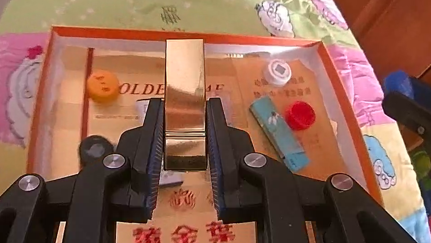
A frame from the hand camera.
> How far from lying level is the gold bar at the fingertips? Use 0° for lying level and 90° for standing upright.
13°
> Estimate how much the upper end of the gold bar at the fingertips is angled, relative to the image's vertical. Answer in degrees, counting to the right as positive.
0
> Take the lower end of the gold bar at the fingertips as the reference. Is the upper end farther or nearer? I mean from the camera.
Farther
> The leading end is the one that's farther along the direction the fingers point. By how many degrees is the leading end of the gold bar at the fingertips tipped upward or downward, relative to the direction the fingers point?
Up by 45°
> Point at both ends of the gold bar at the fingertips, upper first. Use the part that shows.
[184, 39] and [184, 171]
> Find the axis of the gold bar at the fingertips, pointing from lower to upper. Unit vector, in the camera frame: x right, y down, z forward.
x=-0.04, y=-0.98, z=0.20
